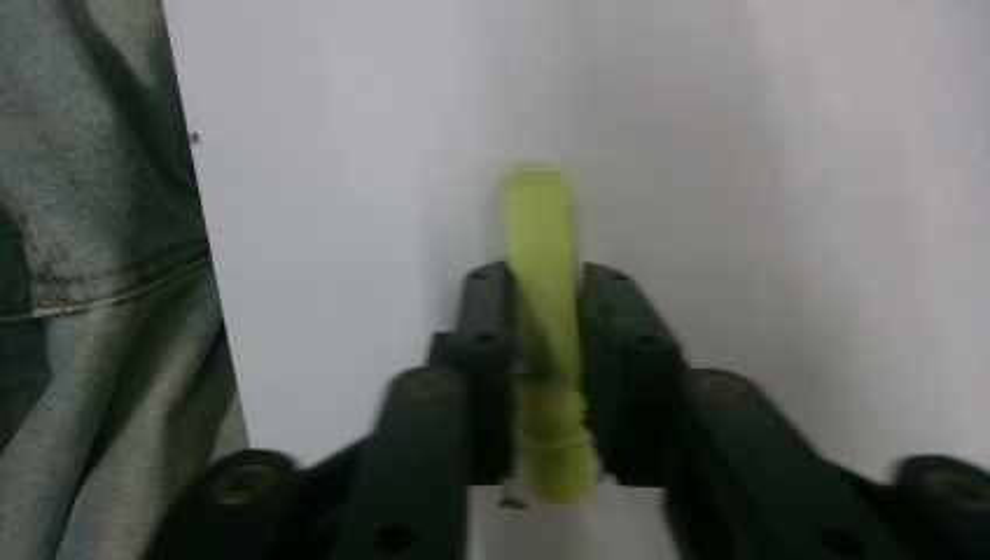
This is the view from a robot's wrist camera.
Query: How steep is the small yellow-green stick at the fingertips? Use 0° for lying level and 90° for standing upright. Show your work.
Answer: Ends: lower 560,502; upper 533,167
Axis, upper to lower (right, down, forward): (0.09, 0.99, 0.07)
Up: (-0.01, 0.01, -1.00)
Result: 4 deg
